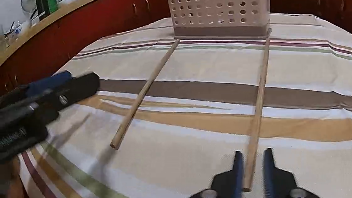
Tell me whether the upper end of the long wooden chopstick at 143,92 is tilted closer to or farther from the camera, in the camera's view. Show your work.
Ends: upper 179,39; lower 113,148
Axis, lower to upper (right, down, forward): x=0.26, y=-0.62, z=0.74
Result: farther from the camera
